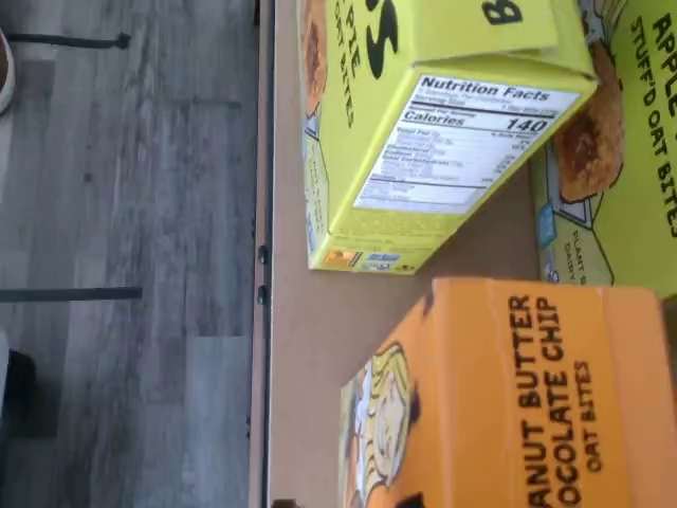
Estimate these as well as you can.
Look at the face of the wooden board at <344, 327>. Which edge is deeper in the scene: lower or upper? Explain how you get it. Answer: Normal (right, down, forward): x=0.10, y=-0.35, z=-0.93
Result: upper
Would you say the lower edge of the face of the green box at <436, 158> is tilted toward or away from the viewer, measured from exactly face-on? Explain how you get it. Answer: Normal (right, down, forward): x=0.00, y=0.94, z=-0.35
Result: away
